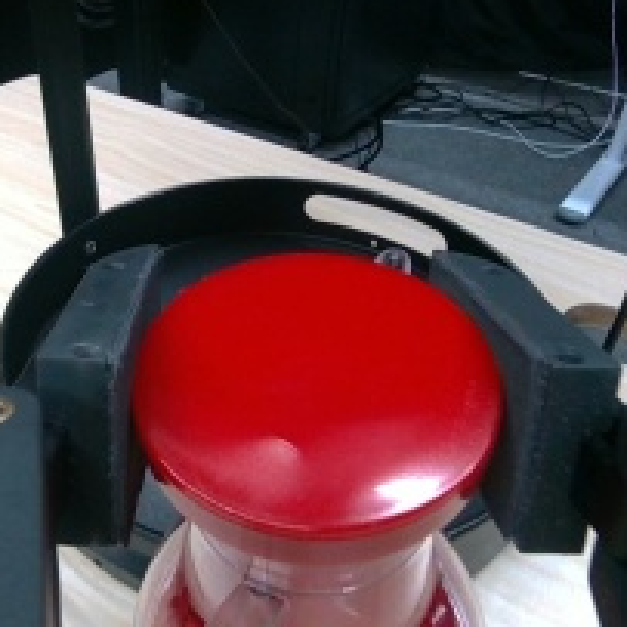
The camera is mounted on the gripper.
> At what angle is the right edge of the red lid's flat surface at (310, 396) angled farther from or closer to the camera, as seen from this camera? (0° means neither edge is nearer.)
Farther by 5°
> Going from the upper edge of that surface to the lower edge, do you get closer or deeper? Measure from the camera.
Closer
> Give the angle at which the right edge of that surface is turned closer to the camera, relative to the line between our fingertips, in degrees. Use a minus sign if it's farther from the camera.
1
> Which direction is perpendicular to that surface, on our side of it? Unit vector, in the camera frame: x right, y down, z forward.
x=0.07, y=-0.72, z=-0.69
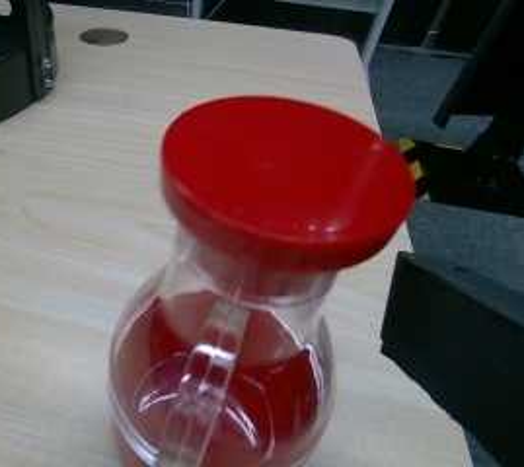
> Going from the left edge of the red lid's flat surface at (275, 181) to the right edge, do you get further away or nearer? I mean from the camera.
Further away
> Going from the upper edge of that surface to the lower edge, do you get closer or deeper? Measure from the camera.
Closer
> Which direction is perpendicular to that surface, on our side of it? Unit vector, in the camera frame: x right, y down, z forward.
x=0.21, y=-0.70, z=-0.69
